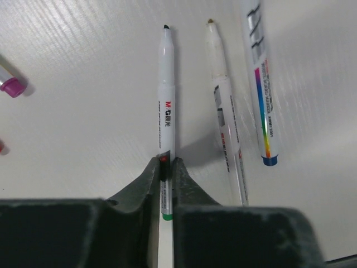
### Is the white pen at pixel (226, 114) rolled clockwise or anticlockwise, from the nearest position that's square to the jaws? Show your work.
Ends: upper (210, 19); lower (240, 205)
Axis, lower to upper (right, down, forward): (-0.23, -0.90, -0.37)
Fingers: (0.01, -0.76, 0.65)
Result: Anticlockwise

